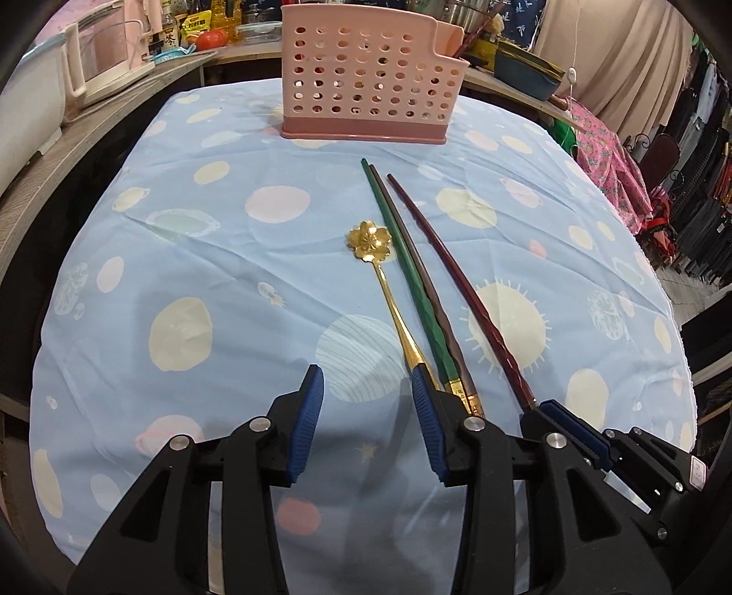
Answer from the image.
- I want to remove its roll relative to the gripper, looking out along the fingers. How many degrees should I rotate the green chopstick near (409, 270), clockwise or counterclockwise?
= Turn it 19 degrees clockwise.
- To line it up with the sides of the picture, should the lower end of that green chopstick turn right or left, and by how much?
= Turn it 21 degrees left.
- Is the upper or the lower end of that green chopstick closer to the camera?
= The lower end.
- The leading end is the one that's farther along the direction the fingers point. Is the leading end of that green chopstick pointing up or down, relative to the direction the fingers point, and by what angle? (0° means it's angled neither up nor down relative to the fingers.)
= 44 degrees up.
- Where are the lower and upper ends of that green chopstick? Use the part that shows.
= (451, 383) and (362, 158)
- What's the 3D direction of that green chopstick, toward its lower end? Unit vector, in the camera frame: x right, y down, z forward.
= (0.23, 0.84, -0.49)
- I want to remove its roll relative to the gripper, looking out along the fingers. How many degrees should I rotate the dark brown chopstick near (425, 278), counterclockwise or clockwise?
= Turn it 20 degrees clockwise.
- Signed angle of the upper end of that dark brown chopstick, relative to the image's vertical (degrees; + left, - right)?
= 24
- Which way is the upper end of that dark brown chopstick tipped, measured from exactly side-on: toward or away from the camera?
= Away from the camera.
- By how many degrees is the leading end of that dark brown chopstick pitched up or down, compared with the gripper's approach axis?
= 44 degrees up.
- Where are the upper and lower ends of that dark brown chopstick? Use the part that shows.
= (371, 164) and (472, 396)
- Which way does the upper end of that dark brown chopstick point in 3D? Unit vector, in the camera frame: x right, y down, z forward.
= (-0.25, -0.84, 0.48)
